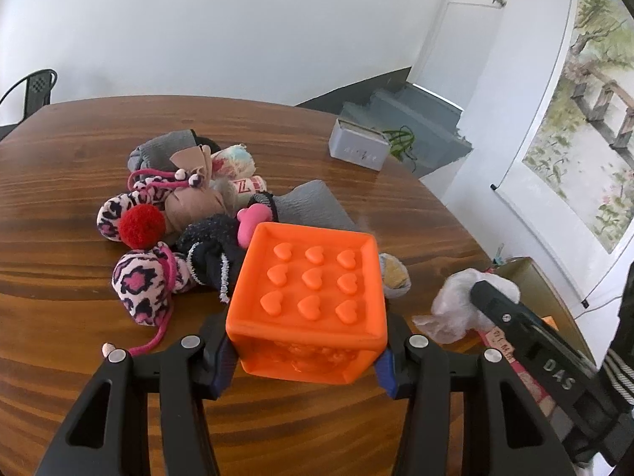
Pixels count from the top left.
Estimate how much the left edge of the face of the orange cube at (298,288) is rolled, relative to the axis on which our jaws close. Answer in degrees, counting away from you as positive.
-3
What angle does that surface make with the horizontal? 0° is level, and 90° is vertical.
12 degrees
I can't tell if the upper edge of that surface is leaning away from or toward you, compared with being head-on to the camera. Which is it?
away
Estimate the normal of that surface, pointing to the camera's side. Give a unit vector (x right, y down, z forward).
(0.10, -0.70, -0.70)
